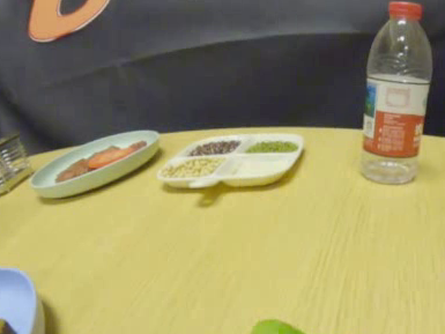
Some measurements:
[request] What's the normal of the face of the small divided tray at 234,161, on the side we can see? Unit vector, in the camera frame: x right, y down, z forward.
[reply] (-0.15, -0.92, -0.37)
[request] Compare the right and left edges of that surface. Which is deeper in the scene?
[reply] Left.
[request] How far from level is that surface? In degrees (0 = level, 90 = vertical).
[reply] 2°.
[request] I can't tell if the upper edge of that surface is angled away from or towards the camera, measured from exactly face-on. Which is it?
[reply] Away.
